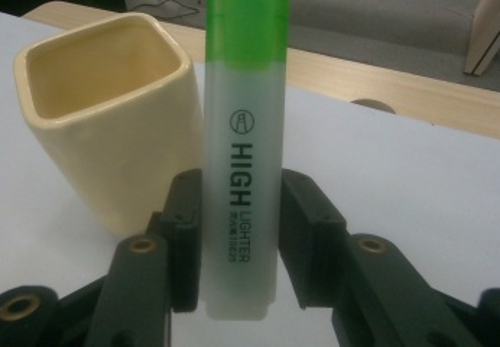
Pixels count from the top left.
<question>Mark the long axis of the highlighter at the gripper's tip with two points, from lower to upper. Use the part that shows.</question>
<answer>column 232, row 320 and column 251, row 0</answer>
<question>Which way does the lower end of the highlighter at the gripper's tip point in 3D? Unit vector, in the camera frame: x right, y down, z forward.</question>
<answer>[-0.06, 0.99, 0.14]</answer>
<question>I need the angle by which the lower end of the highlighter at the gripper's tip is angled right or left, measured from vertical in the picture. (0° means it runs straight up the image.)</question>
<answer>Left by 3°.</answer>
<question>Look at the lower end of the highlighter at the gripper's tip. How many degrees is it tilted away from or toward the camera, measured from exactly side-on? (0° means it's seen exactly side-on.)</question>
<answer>Away by 8°.</answer>
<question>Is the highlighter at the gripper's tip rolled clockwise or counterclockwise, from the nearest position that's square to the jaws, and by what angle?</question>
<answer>Clockwise by 2°.</answer>
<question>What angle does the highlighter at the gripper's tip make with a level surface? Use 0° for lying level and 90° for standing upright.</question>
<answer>45°.</answer>
